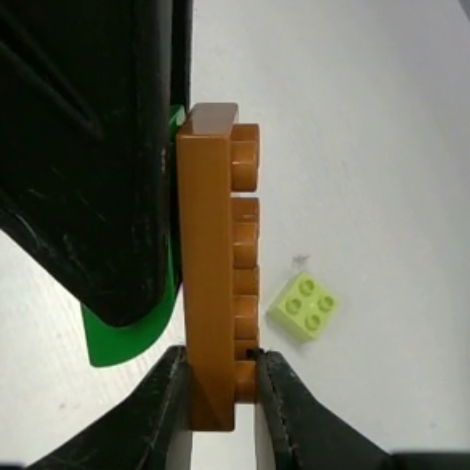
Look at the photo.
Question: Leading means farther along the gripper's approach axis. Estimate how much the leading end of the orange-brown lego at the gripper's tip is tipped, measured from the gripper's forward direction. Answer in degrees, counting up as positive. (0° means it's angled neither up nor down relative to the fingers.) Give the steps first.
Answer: Ends: upper [214, 104]; lower [226, 430]
Axis, lower to upper (right, down, forward): [-0.03, -0.96, -0.28]
Fingers: [-0.01, -0.71, 0.70]
Result: 61

